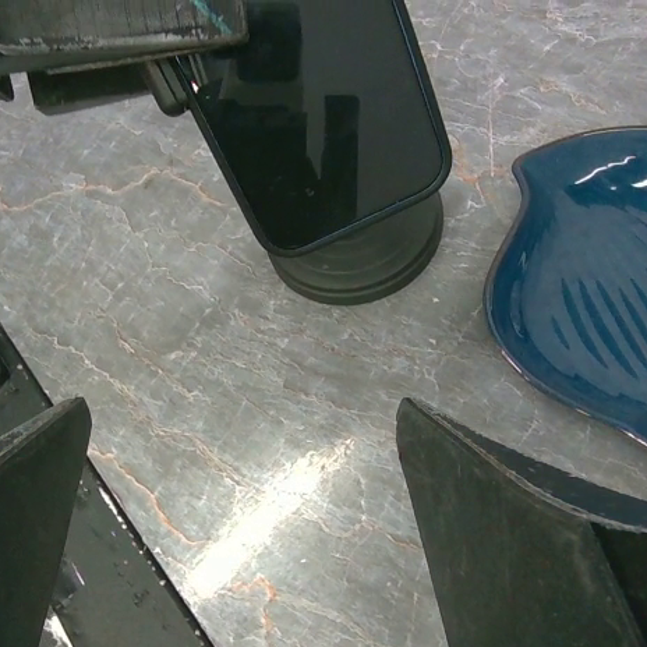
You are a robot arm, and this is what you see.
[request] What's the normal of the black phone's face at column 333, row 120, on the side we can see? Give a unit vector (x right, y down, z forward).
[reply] x=0.05, y=0.44, z=-0.90
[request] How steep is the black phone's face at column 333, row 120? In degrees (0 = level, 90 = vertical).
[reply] 53 degrees.
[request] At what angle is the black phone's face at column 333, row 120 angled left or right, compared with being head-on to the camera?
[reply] 4 degrees right.
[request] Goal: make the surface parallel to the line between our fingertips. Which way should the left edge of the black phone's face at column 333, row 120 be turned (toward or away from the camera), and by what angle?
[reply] Turn it 4 degrees toward the camera.
